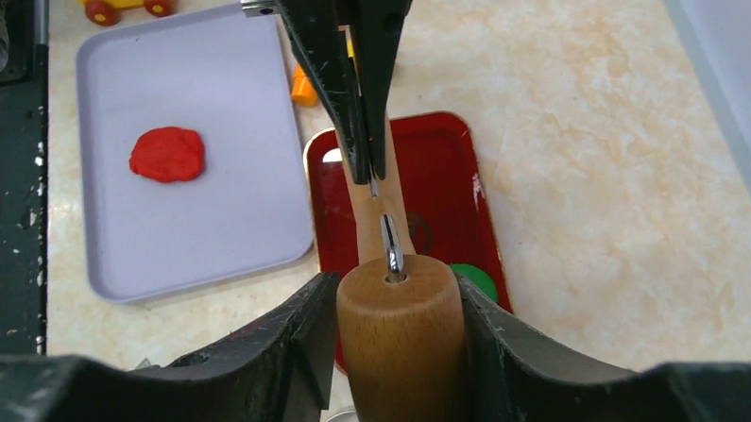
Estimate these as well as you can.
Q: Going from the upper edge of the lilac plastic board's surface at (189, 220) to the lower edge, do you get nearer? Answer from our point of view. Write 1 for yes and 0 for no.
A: 1
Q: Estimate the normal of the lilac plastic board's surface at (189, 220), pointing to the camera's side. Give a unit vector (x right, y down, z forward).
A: x=-0.07, y=-0.29, z=-0.95
